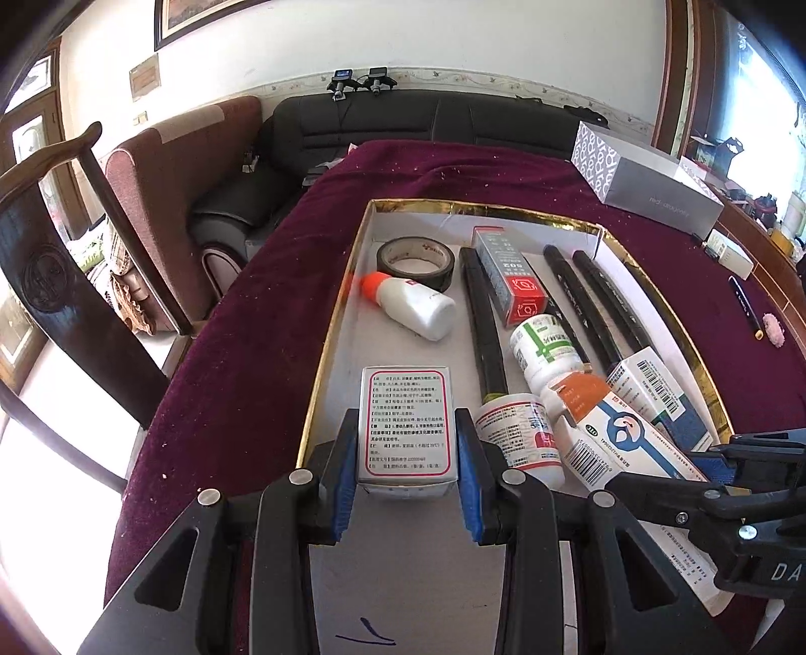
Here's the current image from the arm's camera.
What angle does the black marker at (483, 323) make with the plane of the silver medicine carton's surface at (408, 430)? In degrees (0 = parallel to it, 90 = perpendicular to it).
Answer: 1°.
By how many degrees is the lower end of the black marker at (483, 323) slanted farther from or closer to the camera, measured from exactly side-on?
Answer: Closer by 45°.
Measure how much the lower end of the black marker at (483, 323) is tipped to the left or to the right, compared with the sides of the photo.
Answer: Right by 10°.
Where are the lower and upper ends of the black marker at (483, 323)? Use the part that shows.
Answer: (495, 400) and (467, 246)
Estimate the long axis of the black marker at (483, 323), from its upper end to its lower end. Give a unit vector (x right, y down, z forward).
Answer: (-0.04, 0.75, -0.66)
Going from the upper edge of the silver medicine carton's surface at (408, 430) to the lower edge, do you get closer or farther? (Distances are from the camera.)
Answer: Closer.
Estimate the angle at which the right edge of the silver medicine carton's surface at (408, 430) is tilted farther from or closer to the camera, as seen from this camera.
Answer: 0°.
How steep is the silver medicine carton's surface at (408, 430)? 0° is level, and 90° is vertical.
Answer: 2°.
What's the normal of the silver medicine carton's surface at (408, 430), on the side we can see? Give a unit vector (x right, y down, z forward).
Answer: (-0.01, -0.68, -0.74)
